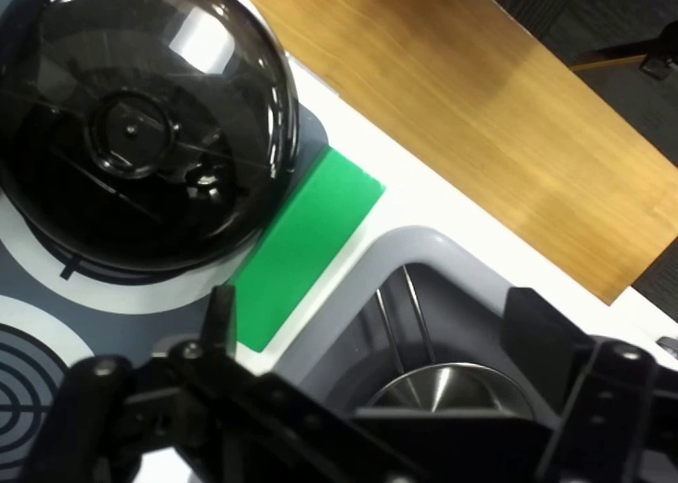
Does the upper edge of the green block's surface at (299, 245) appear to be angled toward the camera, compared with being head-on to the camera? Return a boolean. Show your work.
Normal (right, down, forward): [0.21, 0.29, -0.94]
Result: true
